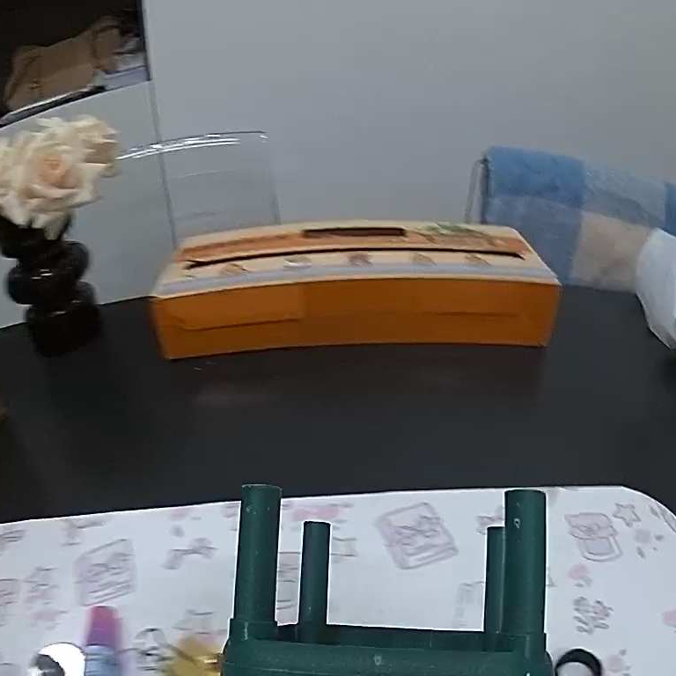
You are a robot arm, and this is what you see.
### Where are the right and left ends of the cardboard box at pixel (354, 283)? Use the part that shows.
(558, 293) and (151, 299)

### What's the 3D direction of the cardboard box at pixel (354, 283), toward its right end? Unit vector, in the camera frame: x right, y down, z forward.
x=1.00, y=-0.02, z=0.01

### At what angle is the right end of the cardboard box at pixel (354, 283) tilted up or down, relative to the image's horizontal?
1° up

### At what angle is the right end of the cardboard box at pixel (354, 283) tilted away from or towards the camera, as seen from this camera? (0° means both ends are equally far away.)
3° away

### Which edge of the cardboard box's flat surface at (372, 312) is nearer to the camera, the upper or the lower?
upper

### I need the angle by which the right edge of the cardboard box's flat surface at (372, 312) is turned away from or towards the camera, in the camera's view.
5° away

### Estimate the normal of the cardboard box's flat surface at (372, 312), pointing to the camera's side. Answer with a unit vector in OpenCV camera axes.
x=0.03, y=0.47, z=-0.88

